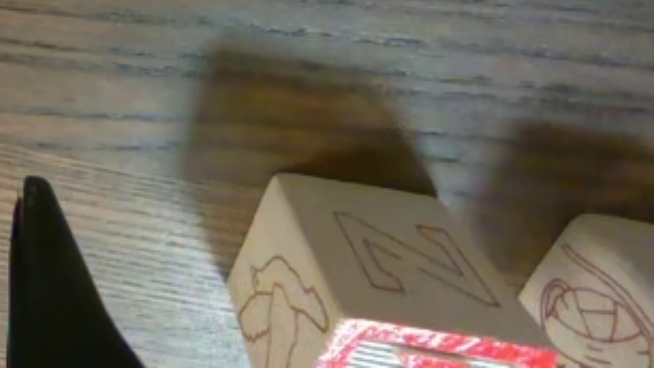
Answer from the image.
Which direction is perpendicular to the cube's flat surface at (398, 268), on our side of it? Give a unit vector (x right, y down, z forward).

[0.34, -0.76, -0.56]

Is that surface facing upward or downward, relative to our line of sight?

Up

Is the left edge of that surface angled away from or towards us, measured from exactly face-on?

Towards

